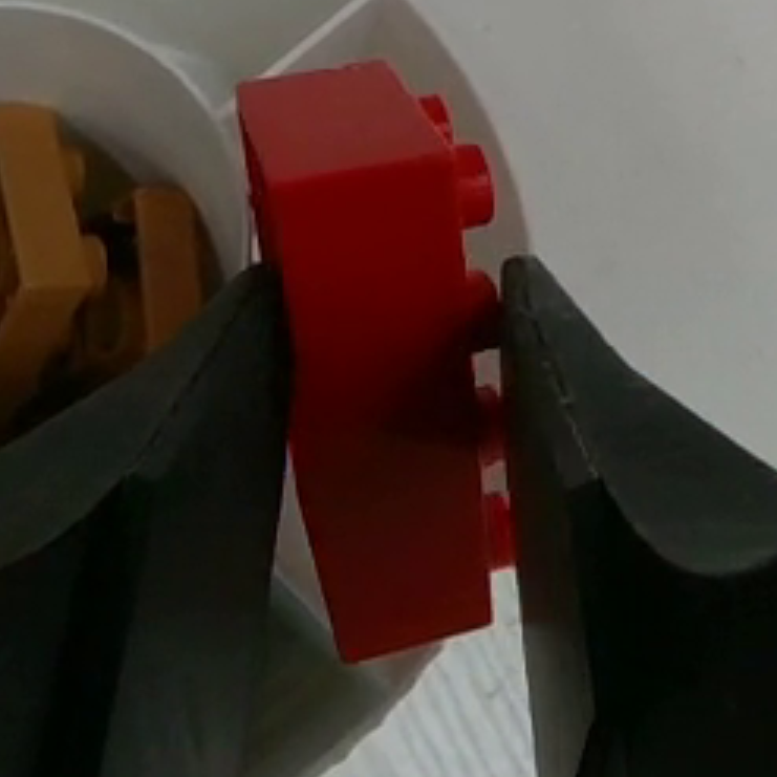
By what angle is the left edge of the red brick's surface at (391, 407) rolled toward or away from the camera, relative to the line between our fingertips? Toward the camera by 11 degrees
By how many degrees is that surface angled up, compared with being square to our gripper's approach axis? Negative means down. 27
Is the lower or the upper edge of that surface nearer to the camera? The upper edge
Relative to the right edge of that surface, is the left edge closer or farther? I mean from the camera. Closer
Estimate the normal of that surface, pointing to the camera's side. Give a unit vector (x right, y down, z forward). x=0.15, y=0.56, z=-0.82
